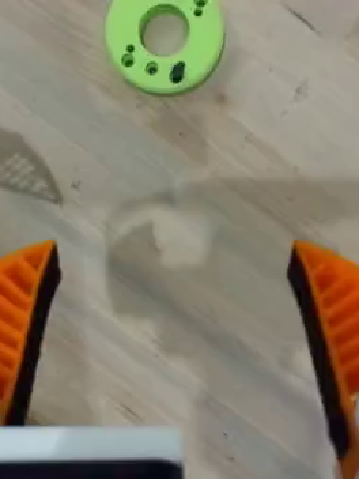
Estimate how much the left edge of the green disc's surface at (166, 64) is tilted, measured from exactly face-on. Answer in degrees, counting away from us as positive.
3
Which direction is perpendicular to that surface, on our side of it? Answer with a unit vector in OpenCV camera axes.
[-0.03, 0.10, -0.99]
